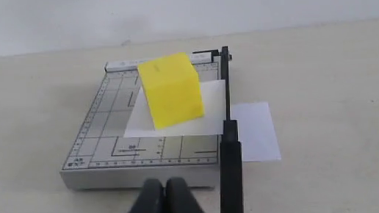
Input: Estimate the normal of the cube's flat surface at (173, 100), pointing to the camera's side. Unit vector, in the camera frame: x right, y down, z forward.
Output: (0.30, 0.53, -0.79)
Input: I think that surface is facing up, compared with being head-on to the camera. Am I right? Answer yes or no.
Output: No.
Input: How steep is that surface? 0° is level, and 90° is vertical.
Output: 89°.
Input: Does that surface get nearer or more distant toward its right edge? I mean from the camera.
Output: More distant.
